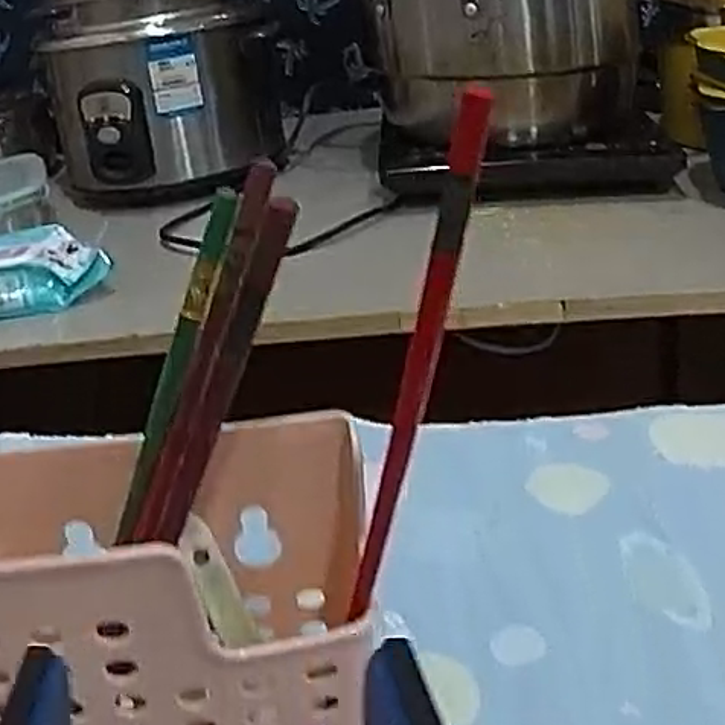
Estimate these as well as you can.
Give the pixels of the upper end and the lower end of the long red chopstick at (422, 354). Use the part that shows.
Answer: (480, 86) and (354, 621)
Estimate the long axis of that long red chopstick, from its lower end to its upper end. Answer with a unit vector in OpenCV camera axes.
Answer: x=0.19, y=-0.89, z=-0.41
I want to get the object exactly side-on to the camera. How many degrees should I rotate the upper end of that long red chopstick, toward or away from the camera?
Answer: turn it 25° away from the camera
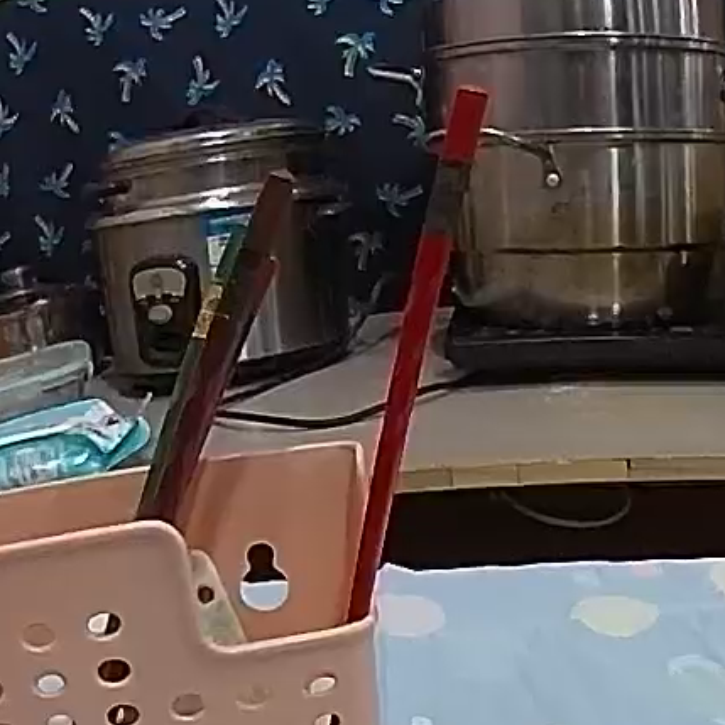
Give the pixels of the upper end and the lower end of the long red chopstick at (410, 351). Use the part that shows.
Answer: (474, 87) and (356, 622)
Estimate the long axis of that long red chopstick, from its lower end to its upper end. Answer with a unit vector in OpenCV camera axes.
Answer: x=0.17, y=-0.96, z=-0.20
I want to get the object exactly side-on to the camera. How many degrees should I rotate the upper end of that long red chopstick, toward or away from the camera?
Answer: turn it 12° away from the camera
